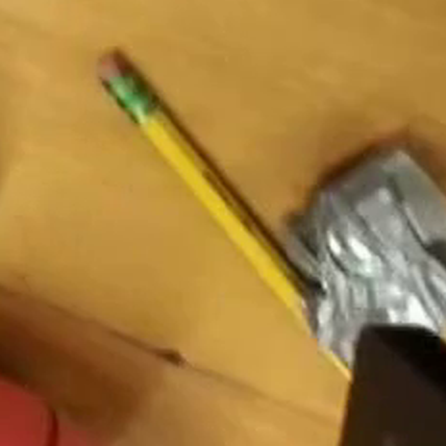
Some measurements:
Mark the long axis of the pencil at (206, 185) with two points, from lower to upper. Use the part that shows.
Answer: (316, 320) and (102, 57)
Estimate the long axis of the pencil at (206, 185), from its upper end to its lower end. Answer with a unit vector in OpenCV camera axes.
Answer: x=0.55, y=0.72, z=0.43
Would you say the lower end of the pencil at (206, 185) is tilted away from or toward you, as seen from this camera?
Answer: Away.
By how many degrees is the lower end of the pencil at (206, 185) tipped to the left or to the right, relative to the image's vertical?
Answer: Right by 39°.
